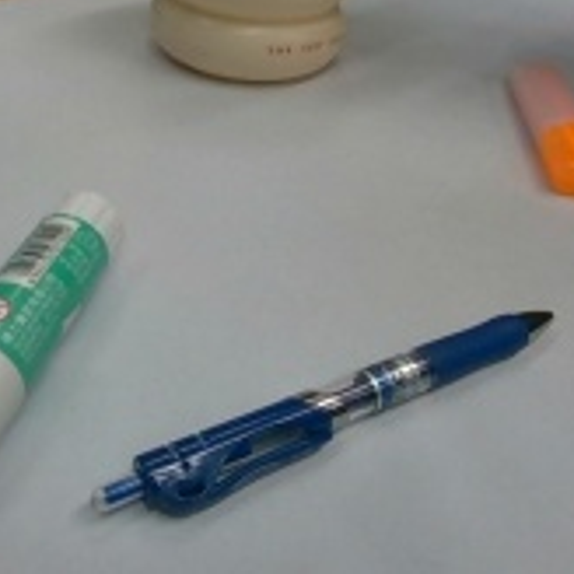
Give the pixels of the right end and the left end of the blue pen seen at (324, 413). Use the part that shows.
(549, 312) and (96, 514)

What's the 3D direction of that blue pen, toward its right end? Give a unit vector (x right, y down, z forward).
x=0.82, y=-0.28, z=0.50

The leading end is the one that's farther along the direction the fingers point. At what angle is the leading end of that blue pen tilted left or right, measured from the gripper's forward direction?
60 degrees right.

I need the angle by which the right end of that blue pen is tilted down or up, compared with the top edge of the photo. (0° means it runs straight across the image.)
24 degrees up.

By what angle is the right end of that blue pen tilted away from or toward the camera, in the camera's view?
32 degrees away.

